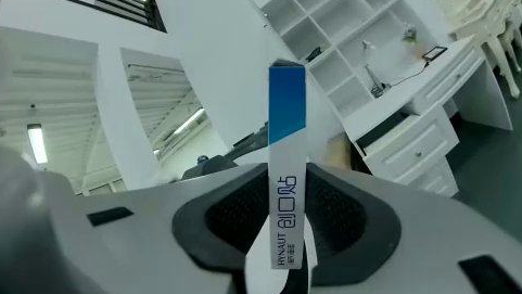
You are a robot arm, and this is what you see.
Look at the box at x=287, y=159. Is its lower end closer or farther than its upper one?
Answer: farther
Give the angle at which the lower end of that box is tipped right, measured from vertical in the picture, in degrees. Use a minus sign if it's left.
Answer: 0
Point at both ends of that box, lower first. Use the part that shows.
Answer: x=287, y=268 and x=287, y=64
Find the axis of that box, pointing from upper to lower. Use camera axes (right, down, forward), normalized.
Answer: [0.02, 0.95, 0.32]
